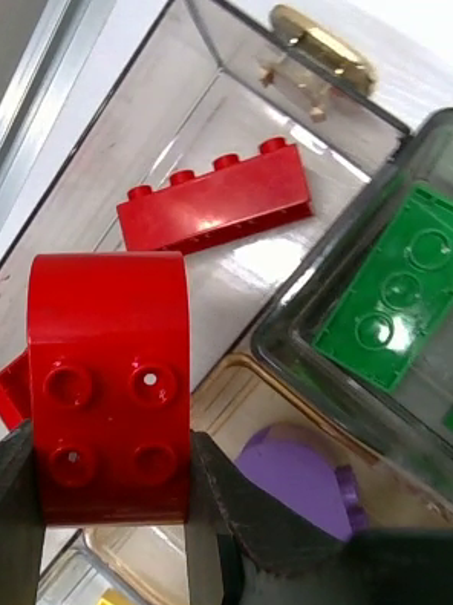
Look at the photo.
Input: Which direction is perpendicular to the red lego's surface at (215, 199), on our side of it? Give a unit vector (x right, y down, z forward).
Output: [-0.18, 0.00, -0.98]
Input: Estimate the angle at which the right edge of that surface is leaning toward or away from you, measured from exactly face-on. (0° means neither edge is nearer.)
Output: 12 degrees toward
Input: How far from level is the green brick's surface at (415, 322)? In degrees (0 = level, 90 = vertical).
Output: 2 degrees
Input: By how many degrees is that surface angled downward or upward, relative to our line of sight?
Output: 0 degrees
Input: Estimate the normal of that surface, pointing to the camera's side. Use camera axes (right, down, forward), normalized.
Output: [-0.14, -0.03, -0.99]
